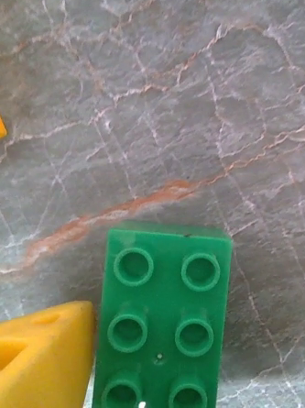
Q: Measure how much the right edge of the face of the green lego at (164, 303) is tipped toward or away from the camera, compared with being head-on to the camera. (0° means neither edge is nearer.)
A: 3 degrees toward.
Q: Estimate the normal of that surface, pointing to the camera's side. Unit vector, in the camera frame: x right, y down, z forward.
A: x=-0.09, y=0.05, z=-0.99
